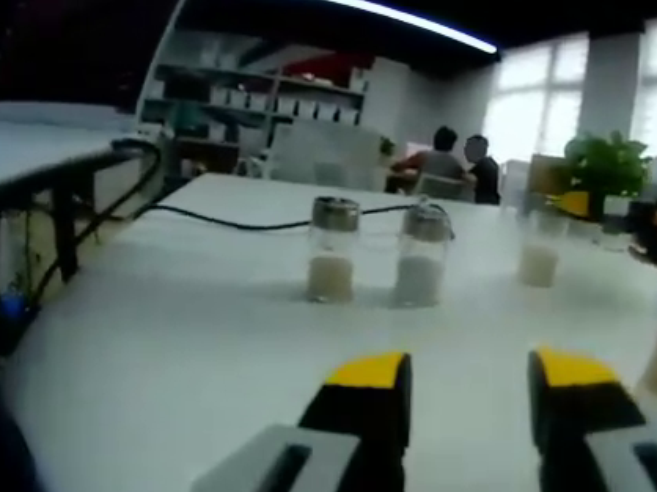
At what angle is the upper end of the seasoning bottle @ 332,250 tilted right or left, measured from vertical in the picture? right by 3°
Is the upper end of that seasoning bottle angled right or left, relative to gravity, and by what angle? left by 2°
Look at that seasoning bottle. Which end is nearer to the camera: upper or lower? upper
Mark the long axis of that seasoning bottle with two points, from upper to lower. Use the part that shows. 336,197 and 331,303
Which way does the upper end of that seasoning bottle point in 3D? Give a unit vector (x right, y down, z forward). (0.06, -0.95, -0.32)
